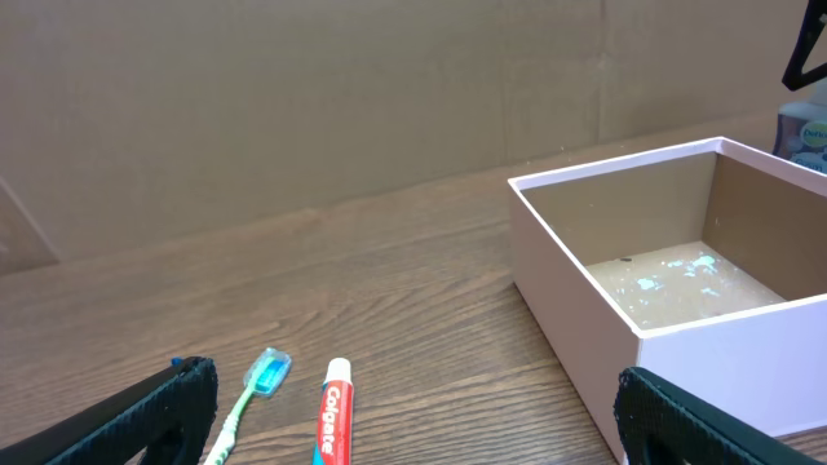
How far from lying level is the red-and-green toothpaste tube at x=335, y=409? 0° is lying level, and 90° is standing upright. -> 7°
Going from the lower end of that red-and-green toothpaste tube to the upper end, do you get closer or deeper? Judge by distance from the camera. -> Deeper
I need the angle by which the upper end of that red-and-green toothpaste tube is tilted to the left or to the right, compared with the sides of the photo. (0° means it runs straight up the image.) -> 5° right
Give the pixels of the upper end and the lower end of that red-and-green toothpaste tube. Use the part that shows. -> x=339, y=358 and x=330, y=464
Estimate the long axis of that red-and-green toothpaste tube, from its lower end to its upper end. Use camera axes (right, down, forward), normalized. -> (-0.07, -0.59, 0.81)
